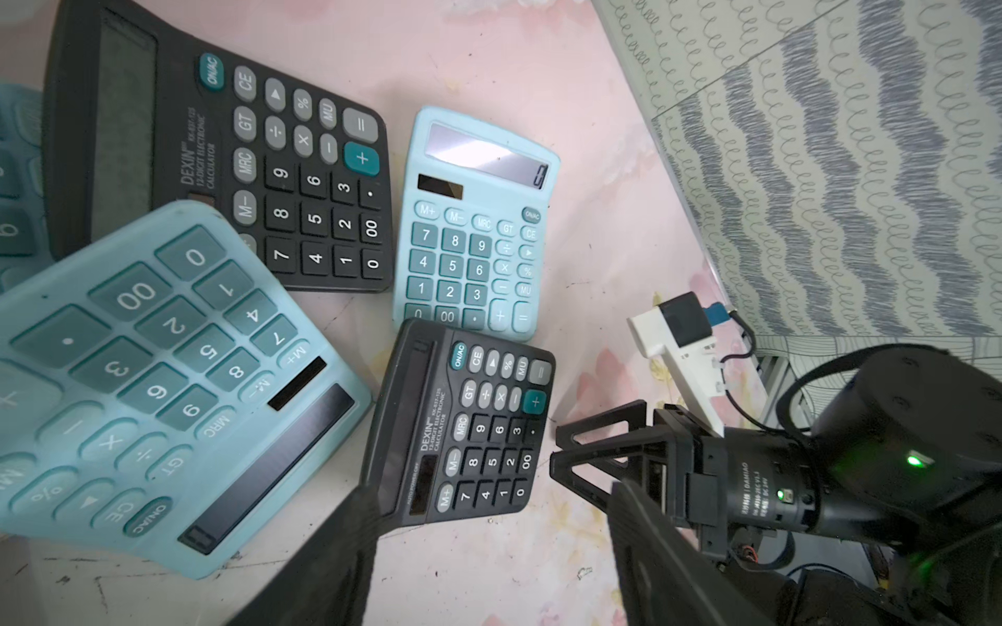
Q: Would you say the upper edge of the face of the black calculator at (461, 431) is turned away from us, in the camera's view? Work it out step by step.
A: Normal (right, down, forward): x=0.60, y=0.07, z=-0.80
Result: No
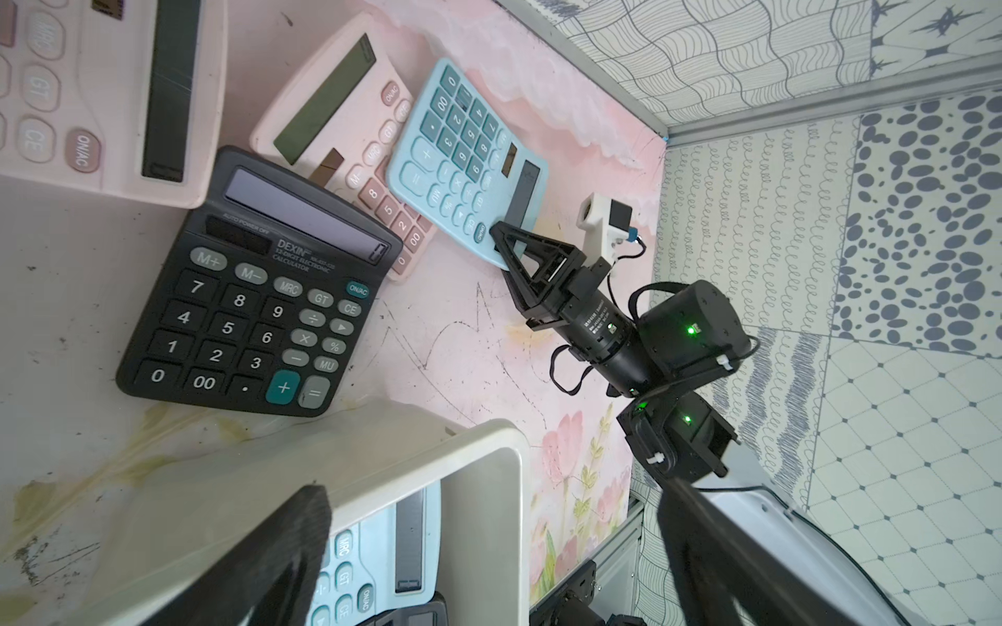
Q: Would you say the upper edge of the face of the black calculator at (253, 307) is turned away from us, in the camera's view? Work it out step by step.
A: Normal (right, down, forward): x=0.67, y=0.26, z=-0.70
Result: No
